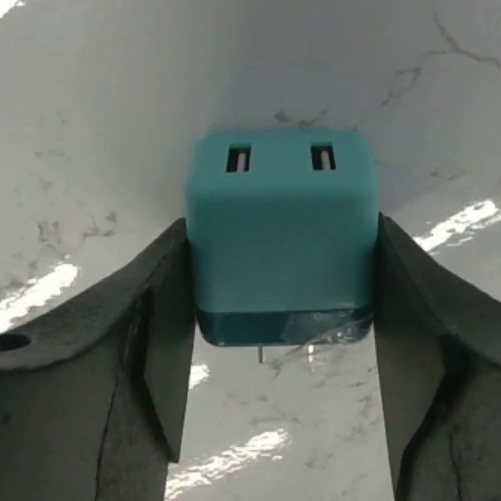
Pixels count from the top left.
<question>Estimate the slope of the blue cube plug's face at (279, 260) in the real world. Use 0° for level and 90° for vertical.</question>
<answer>10°</answer>
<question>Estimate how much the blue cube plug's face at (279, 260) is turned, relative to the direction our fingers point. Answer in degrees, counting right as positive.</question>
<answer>3</answer>
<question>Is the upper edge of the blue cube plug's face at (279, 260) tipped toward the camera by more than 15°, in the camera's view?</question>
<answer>yes</answer>
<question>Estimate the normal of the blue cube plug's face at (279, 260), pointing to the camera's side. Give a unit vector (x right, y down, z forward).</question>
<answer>x=-0.02, y=0.50, z=-0.87</answer>
